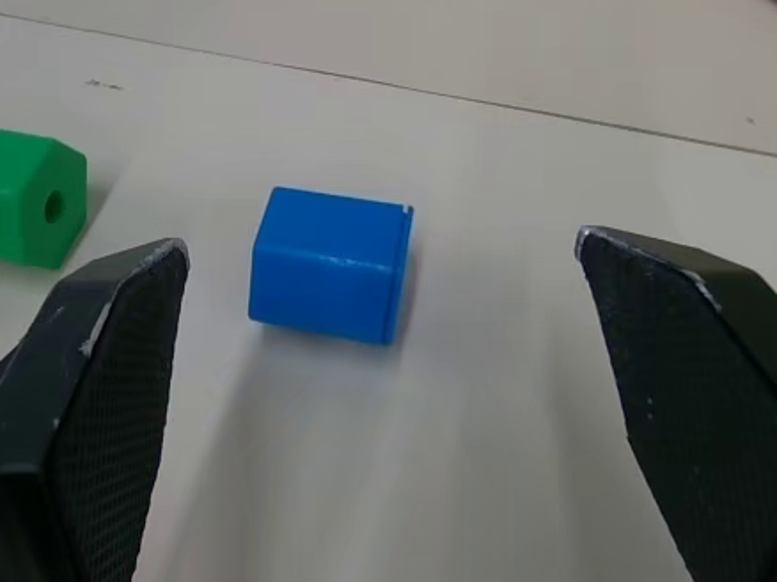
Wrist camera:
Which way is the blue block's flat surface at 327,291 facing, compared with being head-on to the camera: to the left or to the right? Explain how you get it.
Normal (right, down, forward): x=-0.09, y=0.46, z=-0.88
Result: left

